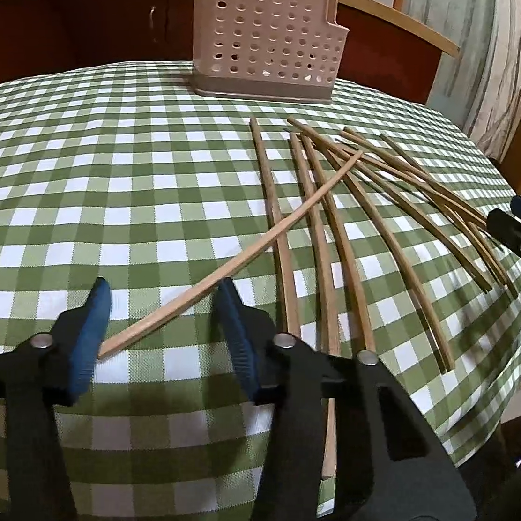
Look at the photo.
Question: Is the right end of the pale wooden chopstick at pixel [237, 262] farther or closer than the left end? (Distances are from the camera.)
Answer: Farther

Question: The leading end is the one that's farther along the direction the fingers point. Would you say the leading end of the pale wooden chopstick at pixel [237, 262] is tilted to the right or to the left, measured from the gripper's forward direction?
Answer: Right

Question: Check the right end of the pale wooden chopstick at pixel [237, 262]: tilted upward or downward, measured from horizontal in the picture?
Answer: Up

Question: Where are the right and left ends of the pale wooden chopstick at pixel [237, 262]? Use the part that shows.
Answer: [363, 153] and [98, 356]

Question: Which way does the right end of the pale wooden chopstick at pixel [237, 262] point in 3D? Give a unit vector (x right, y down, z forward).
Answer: x=0.63, y=-0.52, z=0.58

